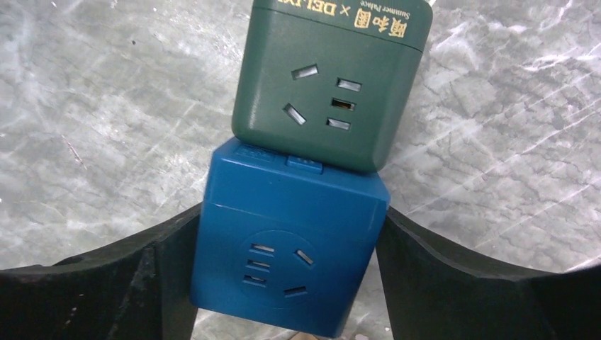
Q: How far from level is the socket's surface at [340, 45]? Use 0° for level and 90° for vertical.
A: 4°
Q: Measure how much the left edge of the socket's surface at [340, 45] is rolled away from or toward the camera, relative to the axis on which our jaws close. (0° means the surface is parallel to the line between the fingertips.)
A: 2° away from the camera
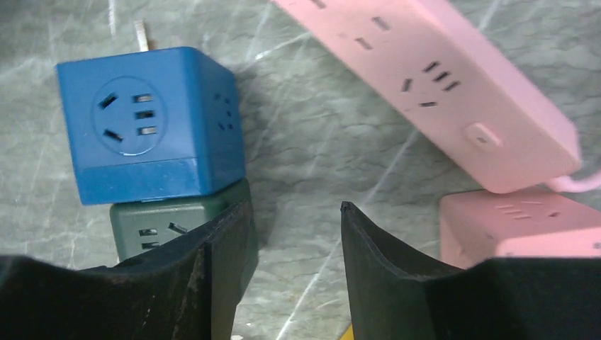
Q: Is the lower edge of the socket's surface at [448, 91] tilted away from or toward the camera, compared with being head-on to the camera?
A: Away from the camera
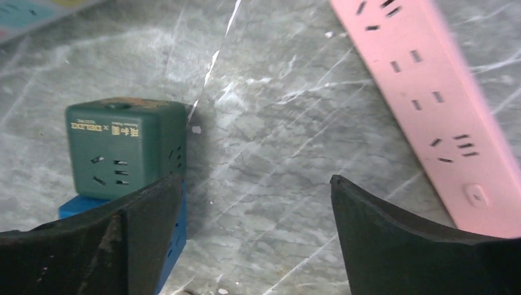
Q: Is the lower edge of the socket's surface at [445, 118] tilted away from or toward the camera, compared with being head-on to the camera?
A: Away from the camera
